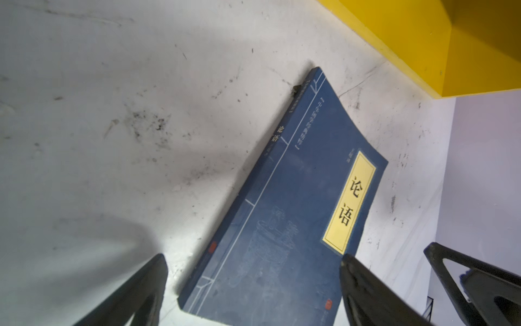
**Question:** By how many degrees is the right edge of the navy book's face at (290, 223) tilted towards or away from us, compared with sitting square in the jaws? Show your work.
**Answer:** Normal (right, down, forward): x=0.51, y=0.03, z=-0.86
Line between the fingertips: x=1.00, y=0.00, z=0.04
Result: 28° away.

